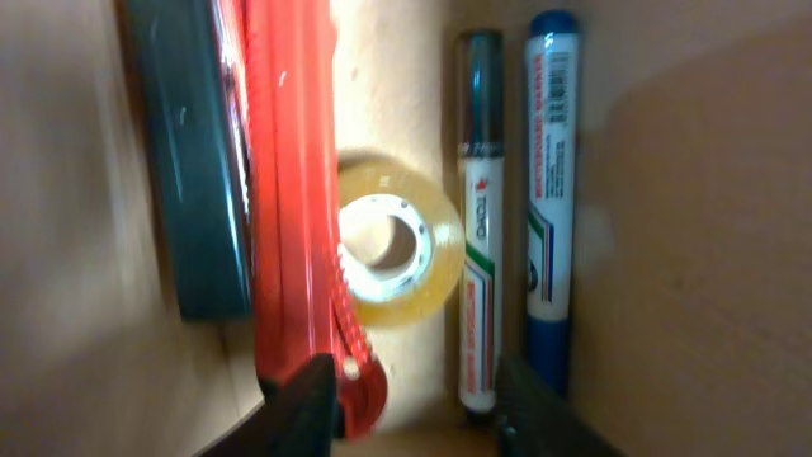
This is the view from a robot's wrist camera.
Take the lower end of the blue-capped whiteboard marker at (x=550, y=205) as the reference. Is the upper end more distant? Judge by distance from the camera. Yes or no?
No.
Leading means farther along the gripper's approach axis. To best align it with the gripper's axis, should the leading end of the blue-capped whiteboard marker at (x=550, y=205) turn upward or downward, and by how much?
Turn it downward by 74 degrees.
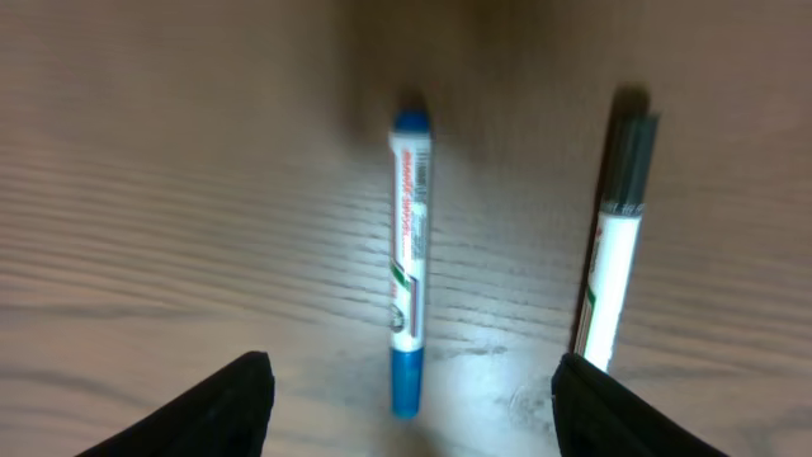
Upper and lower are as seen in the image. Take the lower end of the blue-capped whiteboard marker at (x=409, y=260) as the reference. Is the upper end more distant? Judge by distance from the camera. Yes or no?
No.
